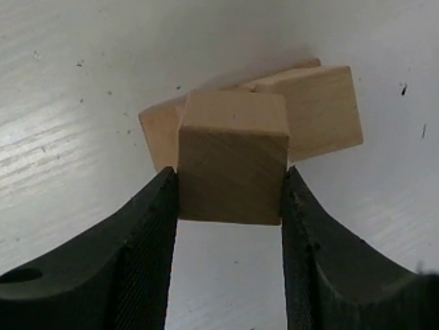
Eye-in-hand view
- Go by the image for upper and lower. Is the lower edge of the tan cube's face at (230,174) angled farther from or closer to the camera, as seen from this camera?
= Farther from the camera
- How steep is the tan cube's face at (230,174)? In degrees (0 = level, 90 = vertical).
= 22 degrees
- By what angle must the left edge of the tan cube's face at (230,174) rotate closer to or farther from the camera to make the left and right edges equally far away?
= Turn it closer to the camera by 3 degrees
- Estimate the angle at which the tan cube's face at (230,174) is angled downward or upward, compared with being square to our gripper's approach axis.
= Upward by 29 degrees
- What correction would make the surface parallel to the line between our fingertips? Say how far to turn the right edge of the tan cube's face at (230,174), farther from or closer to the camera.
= 0 degrees
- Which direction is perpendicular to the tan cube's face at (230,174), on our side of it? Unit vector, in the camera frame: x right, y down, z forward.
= (-0.07, 0.44, -0.89)
